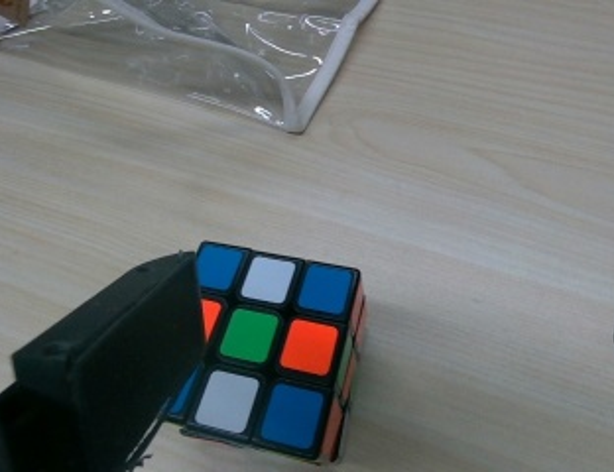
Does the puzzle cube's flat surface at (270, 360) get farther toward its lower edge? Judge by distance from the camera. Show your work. Normal (right, down, forward): (-0.16, -0.49, -0.86)
Result: No
